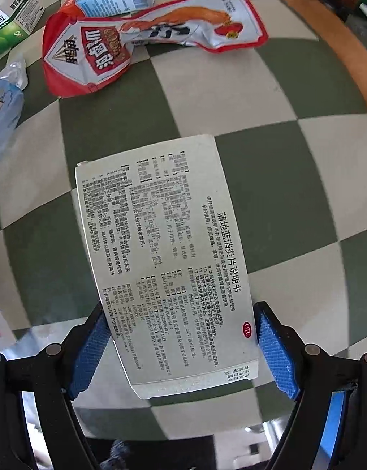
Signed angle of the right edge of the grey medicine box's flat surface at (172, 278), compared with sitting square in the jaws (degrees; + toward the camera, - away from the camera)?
-1
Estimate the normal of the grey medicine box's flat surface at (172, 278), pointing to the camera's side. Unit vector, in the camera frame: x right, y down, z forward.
[0.03, -0.03, -1.00]
